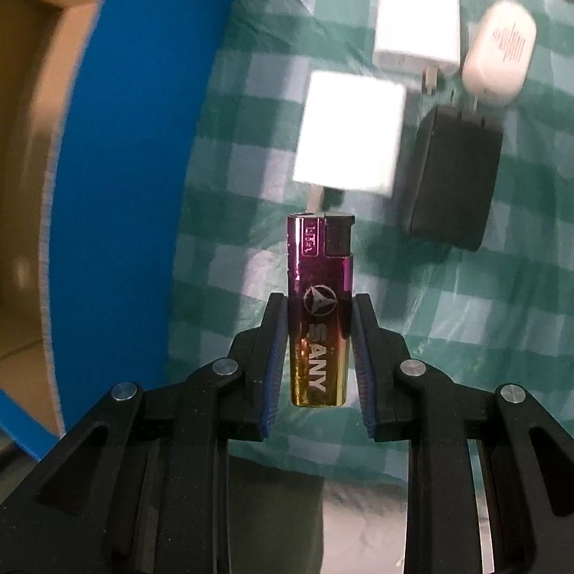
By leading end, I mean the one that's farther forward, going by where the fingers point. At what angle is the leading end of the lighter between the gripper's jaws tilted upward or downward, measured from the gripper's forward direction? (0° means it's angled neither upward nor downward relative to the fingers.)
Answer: 75° up
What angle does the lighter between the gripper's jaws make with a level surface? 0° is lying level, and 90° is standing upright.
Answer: 3°
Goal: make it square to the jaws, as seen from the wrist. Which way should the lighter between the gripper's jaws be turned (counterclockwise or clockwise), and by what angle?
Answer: turn it 1° CCW
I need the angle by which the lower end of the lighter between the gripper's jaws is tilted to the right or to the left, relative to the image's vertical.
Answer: 1° left
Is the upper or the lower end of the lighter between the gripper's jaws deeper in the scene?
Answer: lower
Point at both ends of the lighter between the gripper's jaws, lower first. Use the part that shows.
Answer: (318, 406) and (321, 213)
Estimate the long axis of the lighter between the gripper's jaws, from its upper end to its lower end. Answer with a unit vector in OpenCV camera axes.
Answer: (-0.01, 0.98, 0.19)
